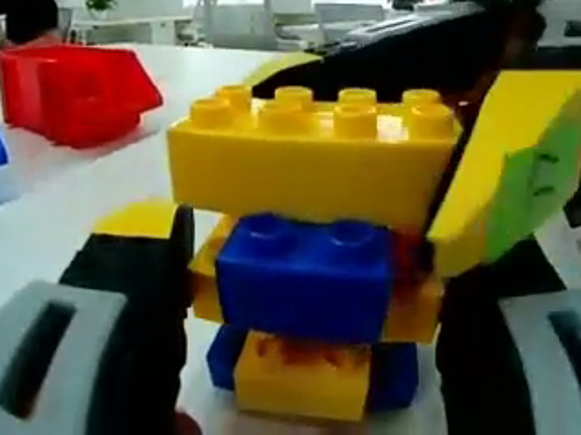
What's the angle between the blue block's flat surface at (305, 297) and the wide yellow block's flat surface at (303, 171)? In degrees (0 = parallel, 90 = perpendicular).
1°

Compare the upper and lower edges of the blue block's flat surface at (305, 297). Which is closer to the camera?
upper

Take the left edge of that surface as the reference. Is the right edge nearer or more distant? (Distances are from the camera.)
nearer

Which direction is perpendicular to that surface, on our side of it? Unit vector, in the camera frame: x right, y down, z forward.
[-0.22, 0.50, -0.84]

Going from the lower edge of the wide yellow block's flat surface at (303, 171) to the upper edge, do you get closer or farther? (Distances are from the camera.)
closer

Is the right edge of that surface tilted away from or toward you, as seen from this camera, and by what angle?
toward by 13°

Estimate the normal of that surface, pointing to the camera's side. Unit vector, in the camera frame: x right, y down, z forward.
[-0.23, 0.51, -0.83]

